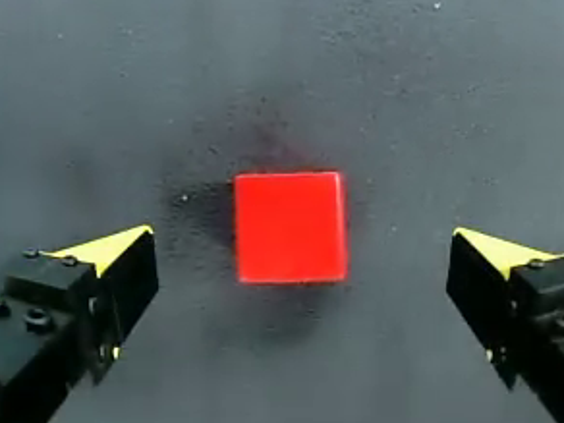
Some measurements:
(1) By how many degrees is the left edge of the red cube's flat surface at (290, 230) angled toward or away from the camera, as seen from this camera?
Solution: away by 1°
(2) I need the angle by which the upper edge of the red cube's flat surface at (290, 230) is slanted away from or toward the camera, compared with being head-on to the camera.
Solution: toward by 6°
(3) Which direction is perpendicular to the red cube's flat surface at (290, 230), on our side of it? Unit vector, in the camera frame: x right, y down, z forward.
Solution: x=-0.05, y=0.06, z=-1.00
